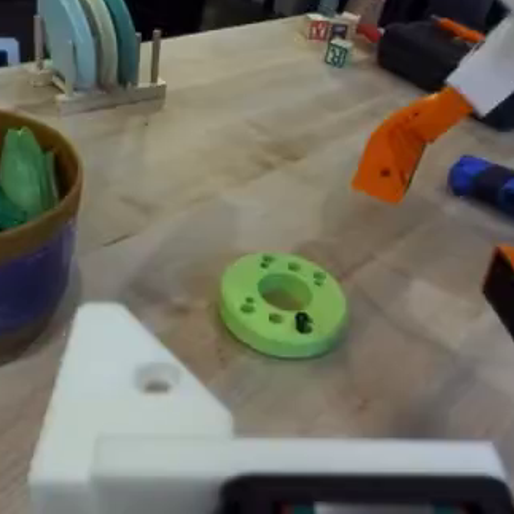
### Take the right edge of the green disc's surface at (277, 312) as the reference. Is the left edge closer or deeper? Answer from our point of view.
closer

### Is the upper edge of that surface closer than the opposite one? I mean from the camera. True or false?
false

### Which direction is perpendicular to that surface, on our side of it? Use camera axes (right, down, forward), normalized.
(0.19, -0.74, -0.64)

